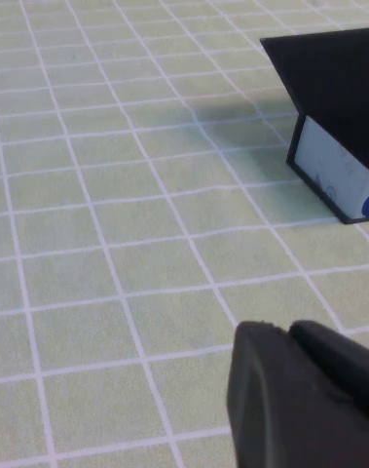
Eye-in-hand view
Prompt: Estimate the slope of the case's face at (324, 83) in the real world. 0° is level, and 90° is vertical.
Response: 18°

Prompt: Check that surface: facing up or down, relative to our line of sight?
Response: up

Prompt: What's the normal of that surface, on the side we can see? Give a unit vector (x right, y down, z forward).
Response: [-0.03, -0.57, -0.82]

